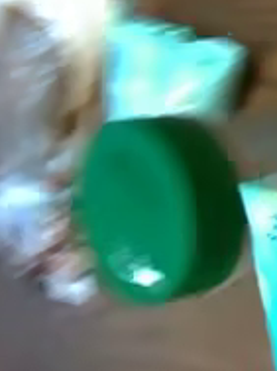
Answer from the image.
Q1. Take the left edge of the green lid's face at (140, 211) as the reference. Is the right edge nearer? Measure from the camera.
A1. yep

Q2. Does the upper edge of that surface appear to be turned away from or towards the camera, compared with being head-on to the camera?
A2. towards

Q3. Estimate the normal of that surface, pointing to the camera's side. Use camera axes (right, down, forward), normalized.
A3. x=-0.82, y=0.08, z=-0.56

